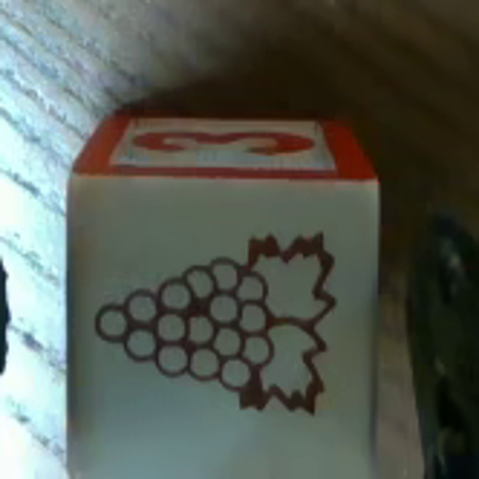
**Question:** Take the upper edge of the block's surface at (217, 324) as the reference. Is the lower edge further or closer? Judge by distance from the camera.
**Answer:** further

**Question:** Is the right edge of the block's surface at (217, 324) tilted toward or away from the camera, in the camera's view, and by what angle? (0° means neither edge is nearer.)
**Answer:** 0°

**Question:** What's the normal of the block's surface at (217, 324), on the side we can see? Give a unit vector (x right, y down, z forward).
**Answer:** x=0.03, y=0.28, z=-0.96

